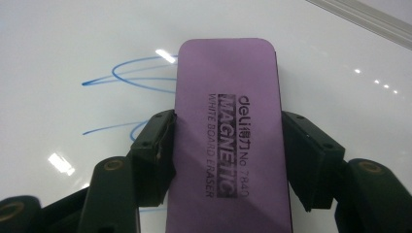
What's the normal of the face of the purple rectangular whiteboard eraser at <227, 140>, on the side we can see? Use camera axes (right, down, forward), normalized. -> [-0.06, -0.24, -0.97]
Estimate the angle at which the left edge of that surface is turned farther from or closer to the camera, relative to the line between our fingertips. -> 4° farther
